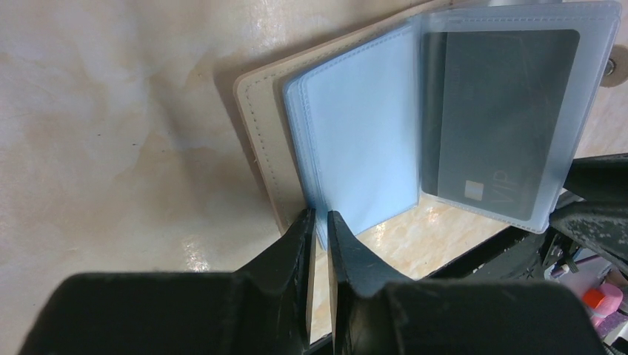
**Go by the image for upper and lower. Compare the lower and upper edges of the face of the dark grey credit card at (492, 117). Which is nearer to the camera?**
The upper edge.

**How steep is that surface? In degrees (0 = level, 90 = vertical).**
64 degrees.

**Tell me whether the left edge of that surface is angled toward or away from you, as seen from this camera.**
Away from me.

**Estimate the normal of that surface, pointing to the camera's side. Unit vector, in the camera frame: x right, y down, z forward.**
x=-0.55, y=0.51, z=-0.66

